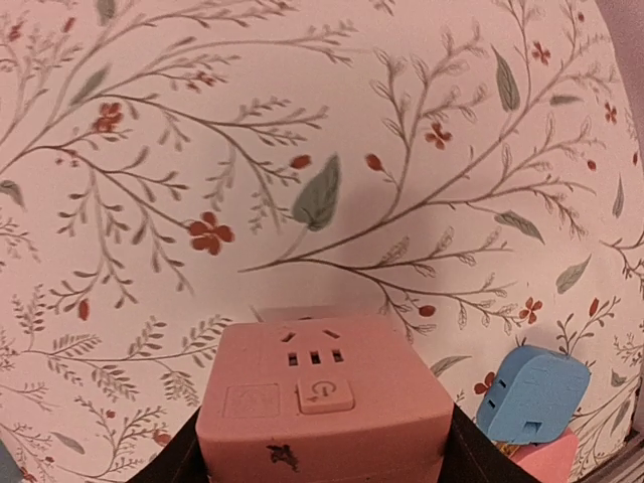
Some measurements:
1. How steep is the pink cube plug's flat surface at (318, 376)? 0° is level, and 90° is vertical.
84 degrees
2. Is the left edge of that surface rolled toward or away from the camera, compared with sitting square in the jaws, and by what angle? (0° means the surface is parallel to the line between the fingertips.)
0 degrees
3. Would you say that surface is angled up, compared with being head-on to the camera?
Yes
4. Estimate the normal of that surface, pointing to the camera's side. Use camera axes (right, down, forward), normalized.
[-0.02, -0.98, -0.21]
